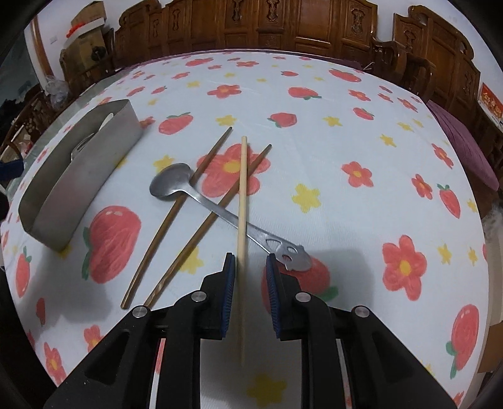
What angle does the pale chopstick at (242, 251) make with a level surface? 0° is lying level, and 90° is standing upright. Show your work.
Ends: upper (244, 136); lower (241, 366)
Axis, lower to upper (right, down, forward): (-0.01, -0.86, 0.51)
Up: (-0.04, -0.54, -0.84)
Result: 2°
